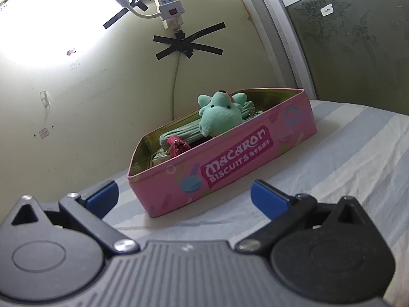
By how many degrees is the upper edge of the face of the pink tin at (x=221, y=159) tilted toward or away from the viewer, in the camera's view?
19° toward the viewer.
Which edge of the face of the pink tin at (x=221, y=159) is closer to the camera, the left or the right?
The left edge.
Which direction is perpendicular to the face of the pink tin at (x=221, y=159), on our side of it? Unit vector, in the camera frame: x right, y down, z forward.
[0.20, 0.28, -0.94]
